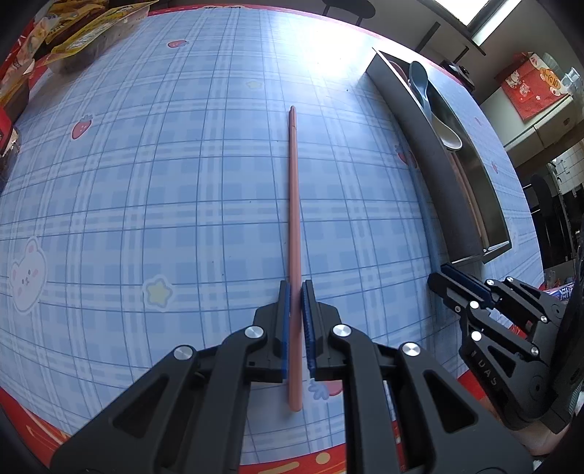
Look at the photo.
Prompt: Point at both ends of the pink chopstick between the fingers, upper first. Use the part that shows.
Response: x=292, y=106 and x=296, y=411

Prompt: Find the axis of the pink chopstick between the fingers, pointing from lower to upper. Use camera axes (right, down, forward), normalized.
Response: (-0.01, -0.95, 0.30)

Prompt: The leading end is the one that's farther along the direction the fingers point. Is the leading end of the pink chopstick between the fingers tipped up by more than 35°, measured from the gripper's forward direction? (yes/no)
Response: Yes

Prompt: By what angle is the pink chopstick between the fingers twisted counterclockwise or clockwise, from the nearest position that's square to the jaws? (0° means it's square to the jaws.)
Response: Counterclockwise by 1°

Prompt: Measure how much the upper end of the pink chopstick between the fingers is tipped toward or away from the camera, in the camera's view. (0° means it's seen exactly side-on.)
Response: Away by 19°

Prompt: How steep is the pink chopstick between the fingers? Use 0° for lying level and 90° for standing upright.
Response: 1°

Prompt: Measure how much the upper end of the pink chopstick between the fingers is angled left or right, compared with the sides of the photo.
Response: Left by 1°

